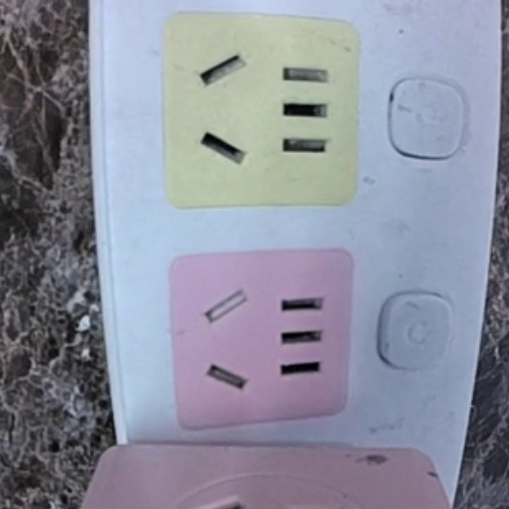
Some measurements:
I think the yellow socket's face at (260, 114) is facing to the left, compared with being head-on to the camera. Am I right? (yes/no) No
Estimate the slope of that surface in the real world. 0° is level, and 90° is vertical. 0°
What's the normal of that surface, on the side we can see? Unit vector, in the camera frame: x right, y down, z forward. [0.21, 0.16, -0.96]
